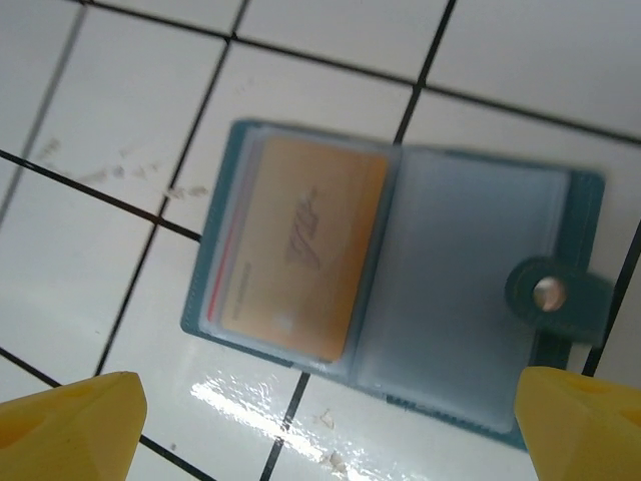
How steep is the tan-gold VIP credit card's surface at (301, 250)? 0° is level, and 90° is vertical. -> 1 degree
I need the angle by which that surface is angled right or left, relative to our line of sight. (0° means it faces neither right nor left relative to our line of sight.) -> 16 degrees left
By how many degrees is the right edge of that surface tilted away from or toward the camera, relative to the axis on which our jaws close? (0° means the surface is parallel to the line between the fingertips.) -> 12 degrees toward
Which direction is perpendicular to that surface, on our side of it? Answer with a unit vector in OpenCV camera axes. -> (-0.23, -0.10, -0.97)
